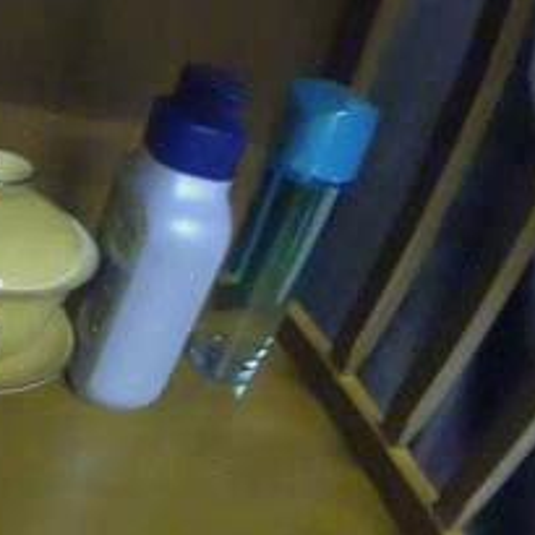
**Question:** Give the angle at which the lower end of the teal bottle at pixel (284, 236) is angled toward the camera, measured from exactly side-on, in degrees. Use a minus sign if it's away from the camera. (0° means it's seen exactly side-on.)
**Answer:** -24

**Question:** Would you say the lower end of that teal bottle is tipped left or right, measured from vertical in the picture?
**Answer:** Left

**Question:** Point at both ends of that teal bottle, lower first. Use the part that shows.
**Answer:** (209, 382) and (347, 86)

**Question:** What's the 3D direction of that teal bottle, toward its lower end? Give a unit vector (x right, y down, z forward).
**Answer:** [-0.37, 0.82, 0.43]

